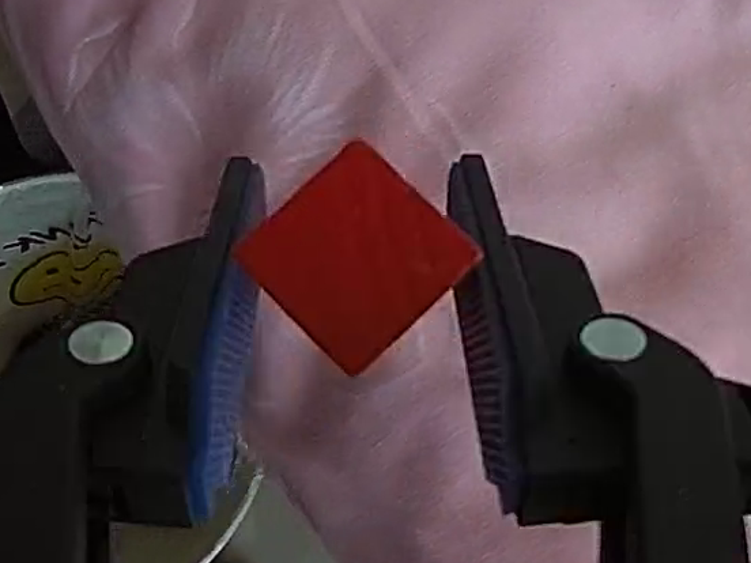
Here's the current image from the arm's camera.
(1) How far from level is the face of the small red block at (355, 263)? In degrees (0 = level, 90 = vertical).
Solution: 16 degrees.
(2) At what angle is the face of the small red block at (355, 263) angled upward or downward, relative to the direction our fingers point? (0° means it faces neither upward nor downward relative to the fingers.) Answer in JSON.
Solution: {"direction": "up", "degrees": 36}
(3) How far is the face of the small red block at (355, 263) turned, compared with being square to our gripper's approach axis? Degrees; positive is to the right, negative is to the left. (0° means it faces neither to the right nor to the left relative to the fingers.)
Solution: -6
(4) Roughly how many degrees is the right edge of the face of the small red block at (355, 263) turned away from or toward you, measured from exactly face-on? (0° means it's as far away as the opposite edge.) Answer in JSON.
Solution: {"direction": "toward", "degrees": 4}
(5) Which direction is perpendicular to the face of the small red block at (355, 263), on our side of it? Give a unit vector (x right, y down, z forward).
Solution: (-0.05, -0.01, -1.00)
